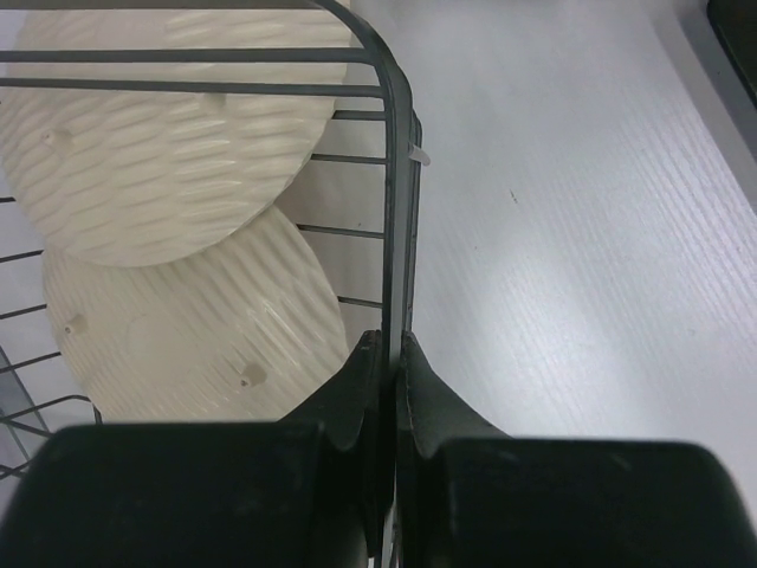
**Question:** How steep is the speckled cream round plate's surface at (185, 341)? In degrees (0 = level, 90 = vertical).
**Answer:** 5°.

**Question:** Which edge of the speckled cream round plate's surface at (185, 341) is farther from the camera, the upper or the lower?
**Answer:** Lower.

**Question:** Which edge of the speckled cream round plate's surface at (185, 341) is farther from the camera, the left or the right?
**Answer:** Left.

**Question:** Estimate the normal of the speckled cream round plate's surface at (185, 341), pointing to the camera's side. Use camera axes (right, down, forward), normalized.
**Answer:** (-0.27, 0.18, -0.95)

